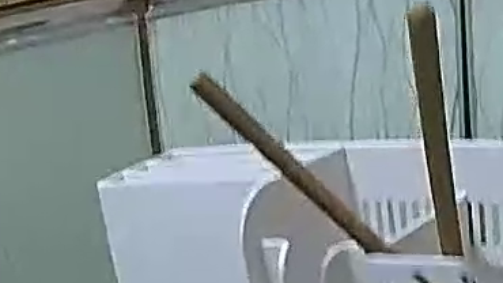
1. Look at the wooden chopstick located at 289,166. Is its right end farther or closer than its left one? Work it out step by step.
Ends: right 384,254; left 195,78
Axis, left to right (right, down, forward): [0.73, 0.67, 0.12]
Result: Farther.
